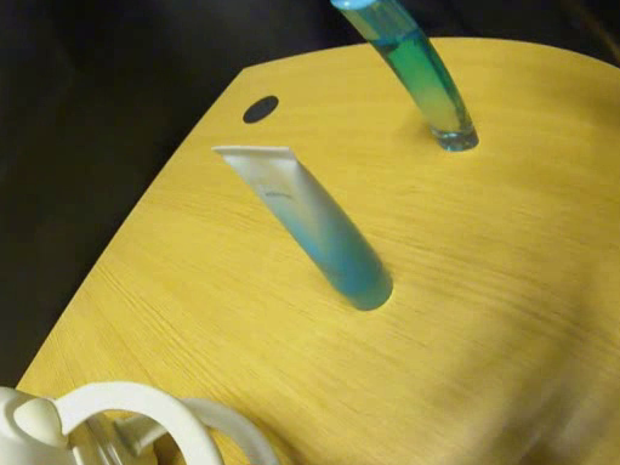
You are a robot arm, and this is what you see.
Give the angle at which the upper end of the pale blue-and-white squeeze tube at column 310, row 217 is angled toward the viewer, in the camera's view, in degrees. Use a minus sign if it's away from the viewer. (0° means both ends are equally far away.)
40
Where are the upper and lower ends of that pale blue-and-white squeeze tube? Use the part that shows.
column 230, row 135 and column 379, row 305
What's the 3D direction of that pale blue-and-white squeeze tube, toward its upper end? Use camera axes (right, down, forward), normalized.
x=-0.49, y=-0.62, z=-0.61
